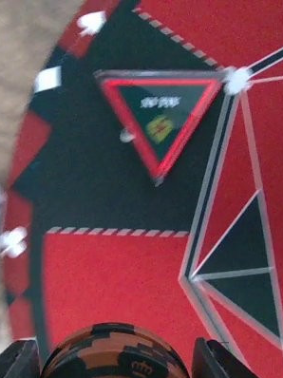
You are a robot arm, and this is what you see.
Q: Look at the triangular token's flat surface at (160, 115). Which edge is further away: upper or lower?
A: the upper edge
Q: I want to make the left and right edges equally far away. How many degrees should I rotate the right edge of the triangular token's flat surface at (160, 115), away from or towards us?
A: turn it 5° towards us
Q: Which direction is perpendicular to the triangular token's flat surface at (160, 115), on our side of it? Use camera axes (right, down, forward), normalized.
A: x=0.04, y=-0.17, z=-0.98
